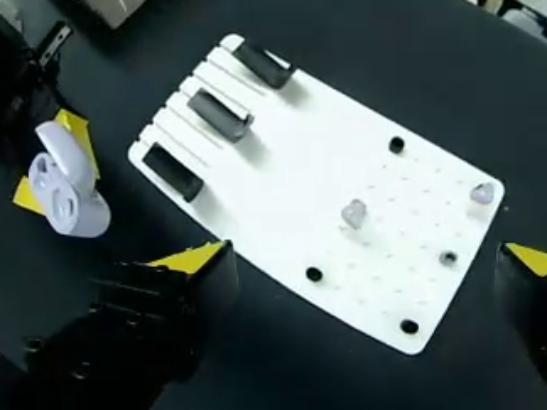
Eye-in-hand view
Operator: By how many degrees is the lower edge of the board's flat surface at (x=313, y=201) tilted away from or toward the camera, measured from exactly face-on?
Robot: 12° toward the camera.
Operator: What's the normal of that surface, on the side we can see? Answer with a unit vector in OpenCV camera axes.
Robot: [-0.18, -0.20, -0.96]
